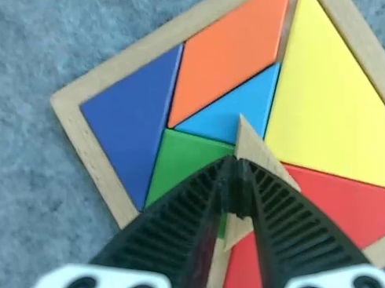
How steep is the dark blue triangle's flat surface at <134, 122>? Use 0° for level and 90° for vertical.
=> 1°
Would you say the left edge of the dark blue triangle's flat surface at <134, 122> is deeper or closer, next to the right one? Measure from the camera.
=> deeper
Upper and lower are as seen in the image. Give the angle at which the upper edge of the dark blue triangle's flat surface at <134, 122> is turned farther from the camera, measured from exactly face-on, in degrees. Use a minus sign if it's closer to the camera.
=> -1
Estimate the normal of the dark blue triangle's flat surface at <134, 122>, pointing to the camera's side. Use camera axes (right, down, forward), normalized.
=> [-0.25, 0.07, -0.96]
